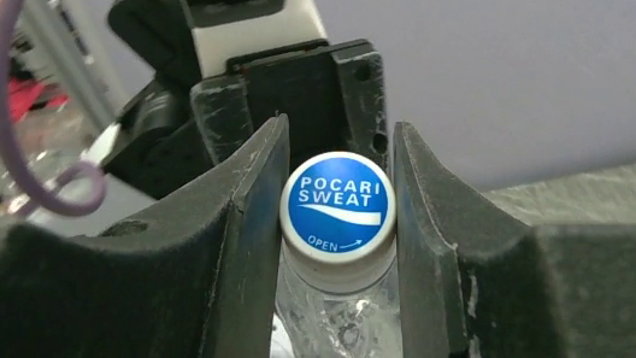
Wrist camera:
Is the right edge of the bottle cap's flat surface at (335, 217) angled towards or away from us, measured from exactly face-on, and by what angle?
5 degrees towards us

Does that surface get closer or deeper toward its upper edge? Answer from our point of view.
deeper

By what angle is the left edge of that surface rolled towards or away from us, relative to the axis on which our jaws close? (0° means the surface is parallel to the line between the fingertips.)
2 degrees away from us

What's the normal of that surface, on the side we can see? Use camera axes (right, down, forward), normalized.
(-0.11, -0.35, -0.93)

